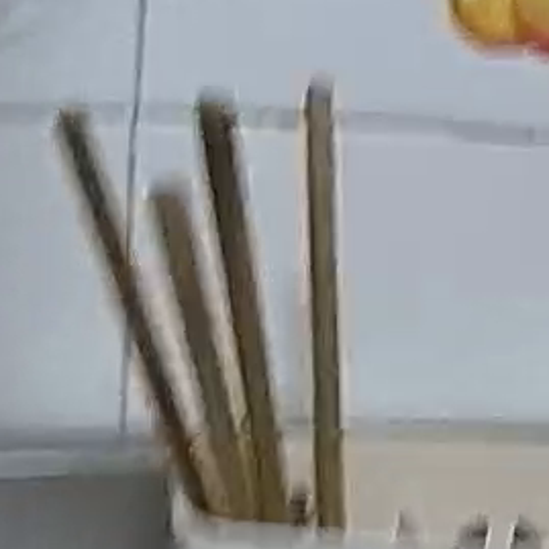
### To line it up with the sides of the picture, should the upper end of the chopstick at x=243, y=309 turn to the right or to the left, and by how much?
turn it to the right by 8°

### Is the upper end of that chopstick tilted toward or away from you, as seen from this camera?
toward me

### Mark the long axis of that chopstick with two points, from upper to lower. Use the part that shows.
x=214, y=95 and x=272, y=525

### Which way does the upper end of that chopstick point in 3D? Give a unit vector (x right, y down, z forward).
[-0.11, -0.91, -0.40]

